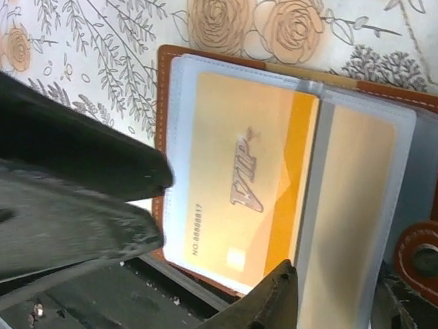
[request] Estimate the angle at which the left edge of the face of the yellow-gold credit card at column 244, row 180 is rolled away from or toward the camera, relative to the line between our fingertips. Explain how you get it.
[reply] Normal (right, down, forward): (-0.65, 0.13, -0.75)
Line between the fingertips: (0.96, -0.02, -0.27)
Result: 25 degrees away from the camera
